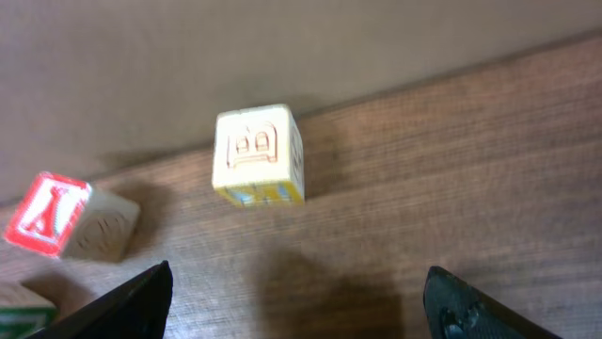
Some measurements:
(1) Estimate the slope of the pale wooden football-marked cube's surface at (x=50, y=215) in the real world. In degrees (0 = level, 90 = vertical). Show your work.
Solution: Normal (right, down, forward): x=-0.16, y=-0.37, z=-0.91
Up: x=-0.19, y=-0.39, z=-0.90
Result: 2 degrees
